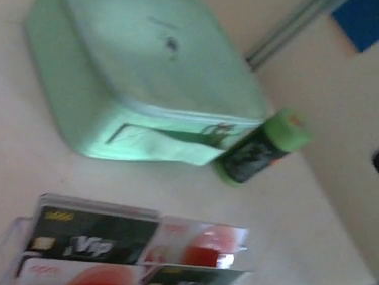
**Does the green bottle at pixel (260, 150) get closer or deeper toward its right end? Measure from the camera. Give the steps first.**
Ends: right (303, 120); left (221, 177)
Axis, left to right (right, down, forward): (0.67, -0.58, -0.47)
Result: closer

